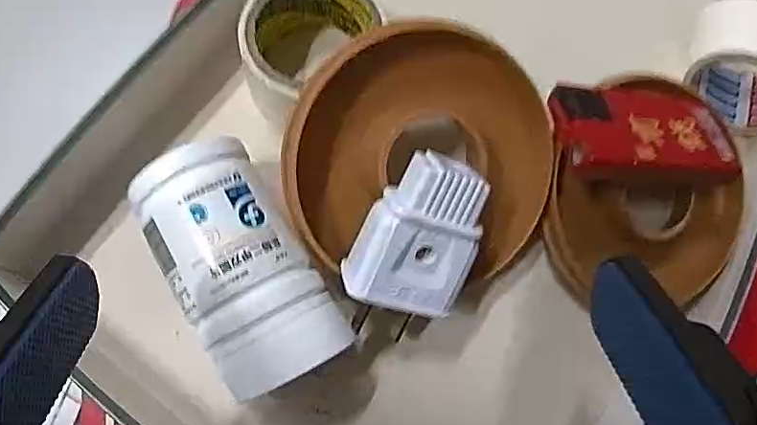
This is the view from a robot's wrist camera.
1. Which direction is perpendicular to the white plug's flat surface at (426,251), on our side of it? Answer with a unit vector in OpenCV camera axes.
[0.20, 0.30, -0.93]
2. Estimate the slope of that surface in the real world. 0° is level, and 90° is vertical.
30 degrees.
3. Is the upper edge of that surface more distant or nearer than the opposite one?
Nearer.
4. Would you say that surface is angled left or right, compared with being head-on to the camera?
Right.
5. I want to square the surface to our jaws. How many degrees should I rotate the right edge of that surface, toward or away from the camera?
Turn it 7 degrees toward the camera.
